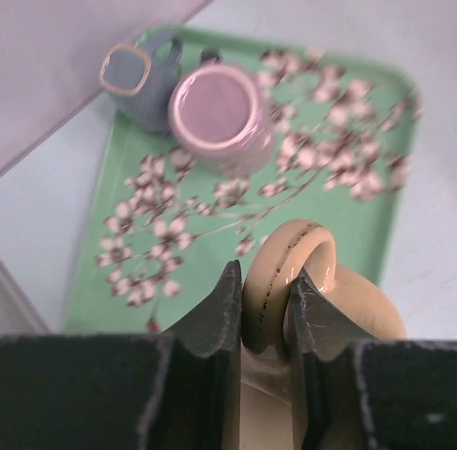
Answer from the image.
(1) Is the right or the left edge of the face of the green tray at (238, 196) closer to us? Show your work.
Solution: Normal (right, down, forward): (-0.21, -0.03, -0.98)
Result: The right edge
